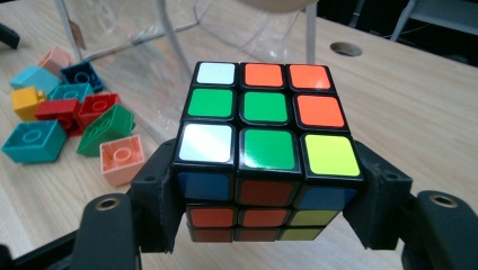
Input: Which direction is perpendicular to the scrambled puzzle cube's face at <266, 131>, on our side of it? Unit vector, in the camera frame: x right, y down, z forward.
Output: x=0.05, y=-0.60, z=-0.80
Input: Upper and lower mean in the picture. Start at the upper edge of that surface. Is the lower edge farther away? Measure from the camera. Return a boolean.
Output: False
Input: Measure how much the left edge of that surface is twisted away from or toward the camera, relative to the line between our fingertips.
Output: Toward by 3 deg.
